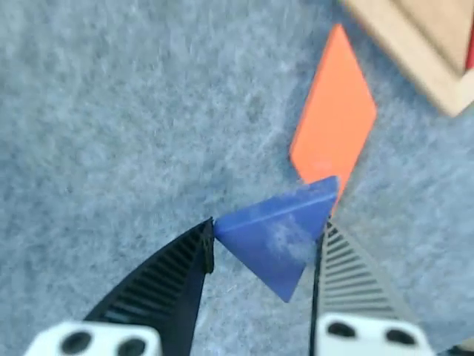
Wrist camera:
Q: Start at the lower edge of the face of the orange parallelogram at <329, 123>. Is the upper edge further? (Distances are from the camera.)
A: no
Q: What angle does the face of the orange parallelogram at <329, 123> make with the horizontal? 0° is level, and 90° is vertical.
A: 2 degrees
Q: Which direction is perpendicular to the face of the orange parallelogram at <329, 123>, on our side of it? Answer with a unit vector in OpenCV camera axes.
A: (0.00, 0.42, -0.91)
